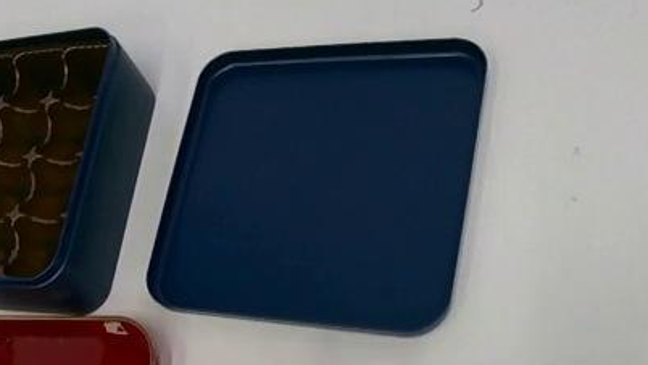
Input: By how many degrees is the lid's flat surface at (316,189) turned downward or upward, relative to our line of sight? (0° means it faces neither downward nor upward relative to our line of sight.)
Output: Upward by 30°
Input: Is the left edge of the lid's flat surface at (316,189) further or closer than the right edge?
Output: Further
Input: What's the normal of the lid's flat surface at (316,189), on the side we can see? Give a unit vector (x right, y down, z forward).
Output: (-0.22, -0.50, -0.84)
